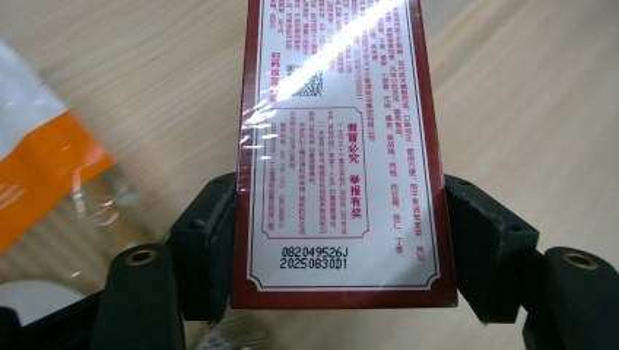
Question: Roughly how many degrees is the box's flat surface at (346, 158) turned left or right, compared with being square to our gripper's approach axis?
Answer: Left by 1°

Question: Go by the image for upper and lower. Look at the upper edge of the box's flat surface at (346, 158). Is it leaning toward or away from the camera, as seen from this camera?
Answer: Away

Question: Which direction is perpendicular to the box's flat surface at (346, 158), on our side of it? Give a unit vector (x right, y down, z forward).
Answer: x=-0.01, y=-0.27, z=-0.96

